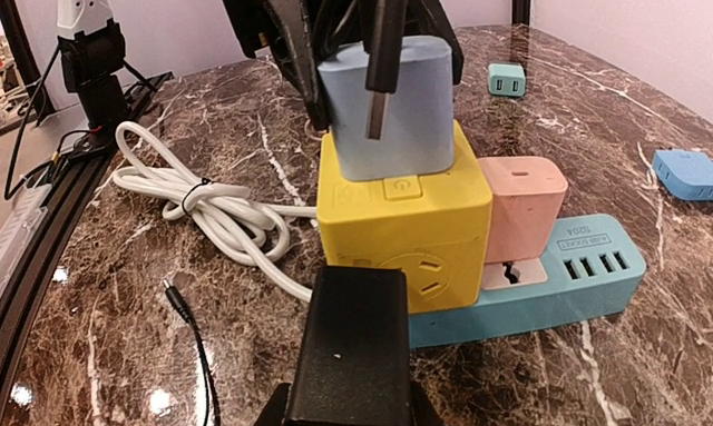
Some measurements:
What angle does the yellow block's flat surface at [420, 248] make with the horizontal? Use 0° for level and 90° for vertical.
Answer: 89 degrees
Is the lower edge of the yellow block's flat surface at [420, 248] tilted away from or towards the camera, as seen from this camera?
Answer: away from the camera
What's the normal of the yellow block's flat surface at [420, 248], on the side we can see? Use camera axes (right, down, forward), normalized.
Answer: [0.04, 0.62, -0.78]
